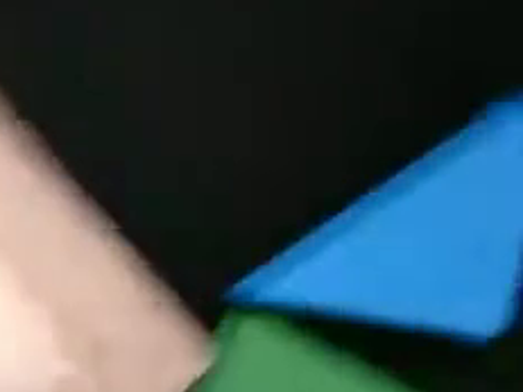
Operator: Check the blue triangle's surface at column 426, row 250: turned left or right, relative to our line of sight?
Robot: Right
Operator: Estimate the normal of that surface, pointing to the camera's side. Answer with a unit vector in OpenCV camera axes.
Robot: [0.42, 0.06, -0.91]
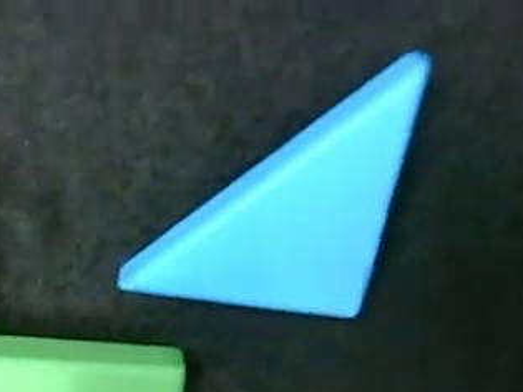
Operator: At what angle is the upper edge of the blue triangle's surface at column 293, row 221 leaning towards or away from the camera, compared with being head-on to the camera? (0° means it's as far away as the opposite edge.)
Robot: Towards by 18°
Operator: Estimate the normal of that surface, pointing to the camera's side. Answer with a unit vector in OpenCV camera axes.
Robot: [0.06, 0.28, -0.96]
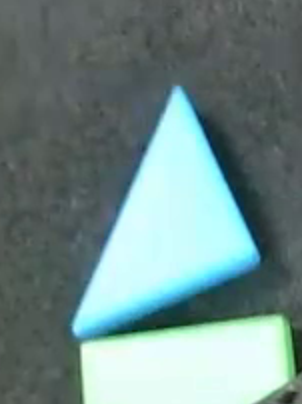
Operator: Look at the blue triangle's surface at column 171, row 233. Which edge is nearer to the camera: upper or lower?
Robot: Lower
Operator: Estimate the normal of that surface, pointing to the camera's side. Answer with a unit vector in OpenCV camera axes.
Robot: [-0.30, -0.23, -0.93]
